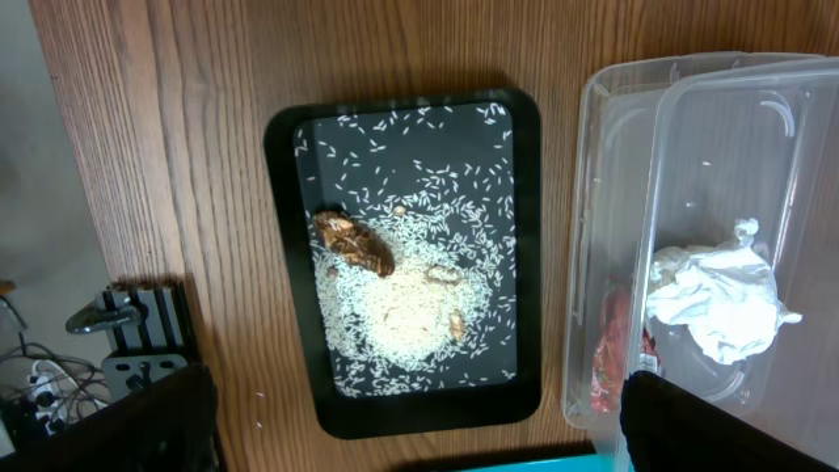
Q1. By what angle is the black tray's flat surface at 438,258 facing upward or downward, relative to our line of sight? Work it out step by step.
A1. Normal (right, down, forward): x=0.04, y=0.31, z=-0.95
Result: 21 deg down

